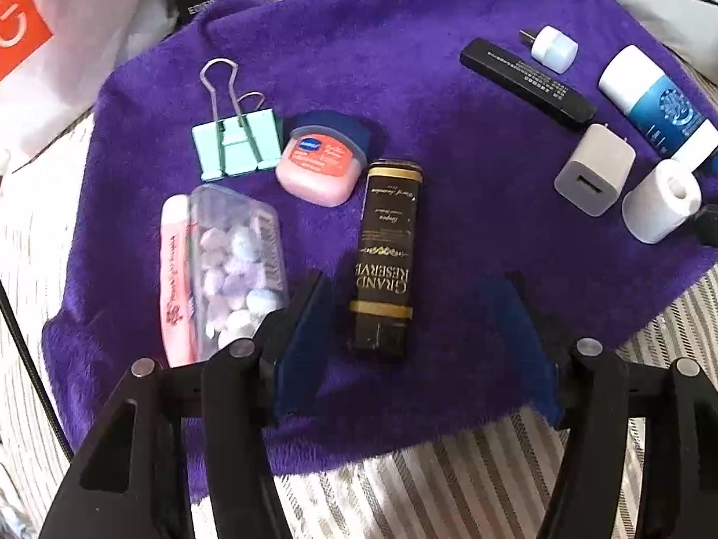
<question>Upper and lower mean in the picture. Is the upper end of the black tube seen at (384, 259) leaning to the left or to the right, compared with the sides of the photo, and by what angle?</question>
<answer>5 deg right</answer>
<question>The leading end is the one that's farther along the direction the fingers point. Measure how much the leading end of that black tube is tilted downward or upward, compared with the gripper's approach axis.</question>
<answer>47 deg up</answer>
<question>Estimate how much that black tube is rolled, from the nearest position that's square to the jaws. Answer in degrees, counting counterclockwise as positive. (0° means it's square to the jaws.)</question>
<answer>-4</answer>
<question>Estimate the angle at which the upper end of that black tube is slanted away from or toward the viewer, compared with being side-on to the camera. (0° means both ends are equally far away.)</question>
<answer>17 deg away</answer>
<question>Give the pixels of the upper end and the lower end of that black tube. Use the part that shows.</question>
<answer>(394, 159) and (376, 359)</answer>
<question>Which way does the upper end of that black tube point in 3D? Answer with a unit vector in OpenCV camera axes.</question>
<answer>[0.11, -0.97, 0.23]</answer>
